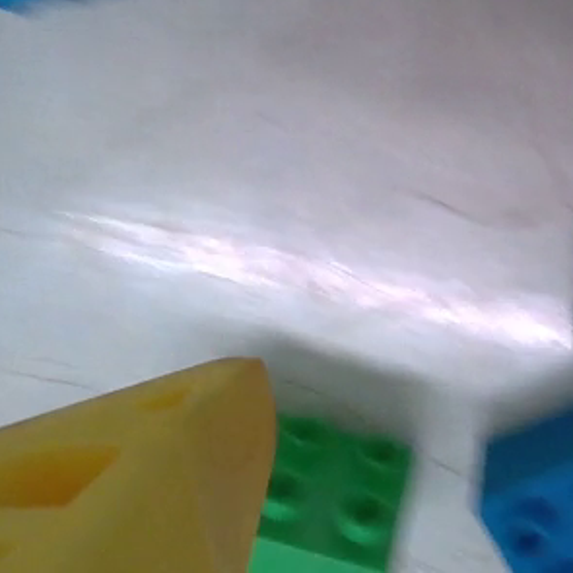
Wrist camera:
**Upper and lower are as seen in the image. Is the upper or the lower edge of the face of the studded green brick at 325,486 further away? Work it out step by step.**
Normal (right, down, forward): [0.14, -0.77, -0.62]
Result: the upper edge

